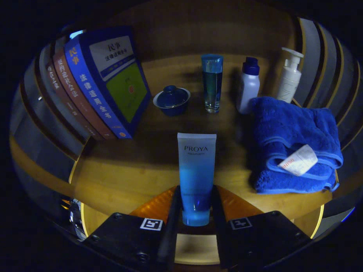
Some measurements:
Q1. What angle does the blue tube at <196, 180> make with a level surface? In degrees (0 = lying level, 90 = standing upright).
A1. 36°

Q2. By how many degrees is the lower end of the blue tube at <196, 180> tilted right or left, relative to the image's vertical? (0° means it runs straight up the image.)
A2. 2° left

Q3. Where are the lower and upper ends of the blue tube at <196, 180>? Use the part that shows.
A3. <195, 225> and <198, 133>

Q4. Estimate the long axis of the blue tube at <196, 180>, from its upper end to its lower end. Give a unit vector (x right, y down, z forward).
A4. (-0.03, 1.00, -0.02)

